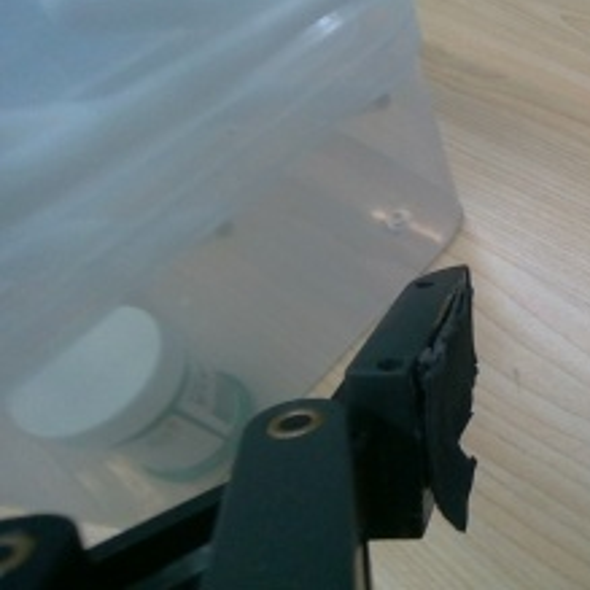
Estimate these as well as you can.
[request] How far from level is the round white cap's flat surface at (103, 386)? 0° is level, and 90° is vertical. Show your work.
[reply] Normal (right, down, forward): [0.62, 0.51, -0.59]
Up: [-0.40, -0.53, -0.75]
Result: 86°
